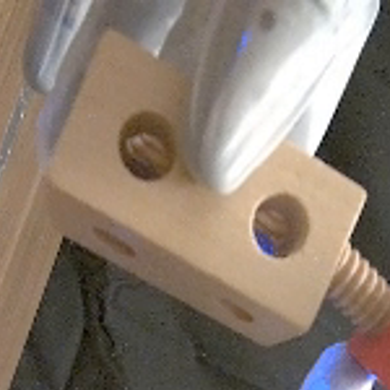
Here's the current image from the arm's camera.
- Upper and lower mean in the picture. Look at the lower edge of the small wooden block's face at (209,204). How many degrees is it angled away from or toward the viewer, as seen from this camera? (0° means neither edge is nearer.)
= 22° toward the viewer
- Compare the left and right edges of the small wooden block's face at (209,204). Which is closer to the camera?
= the left edge
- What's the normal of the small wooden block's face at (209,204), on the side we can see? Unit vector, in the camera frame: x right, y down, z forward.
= (0.18, -0.38, -0.91)
